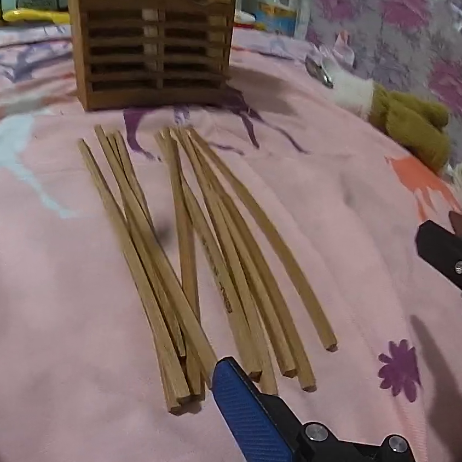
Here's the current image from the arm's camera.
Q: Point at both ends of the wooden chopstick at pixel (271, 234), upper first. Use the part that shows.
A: (190, 128) and (335, 349)
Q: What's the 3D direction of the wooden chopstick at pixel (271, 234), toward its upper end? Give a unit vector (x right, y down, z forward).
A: x=-0.42, y=-0.69, z=0.59
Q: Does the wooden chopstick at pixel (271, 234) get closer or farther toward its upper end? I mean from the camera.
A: Farther
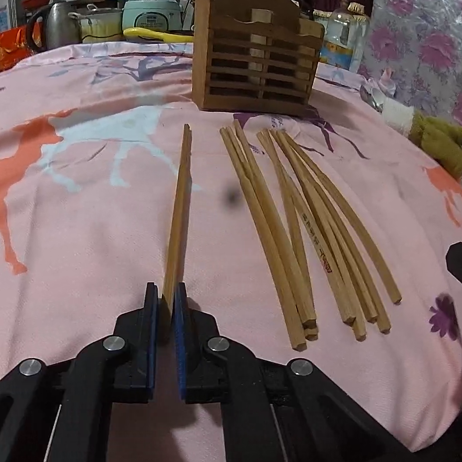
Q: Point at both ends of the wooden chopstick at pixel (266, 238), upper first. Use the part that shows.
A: (221, 128) and (299, 351)
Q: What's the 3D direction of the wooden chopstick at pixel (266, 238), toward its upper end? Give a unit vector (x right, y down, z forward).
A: x=-0.19, y=-0.74, z=0.64
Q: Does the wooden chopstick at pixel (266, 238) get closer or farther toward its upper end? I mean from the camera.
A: Farther
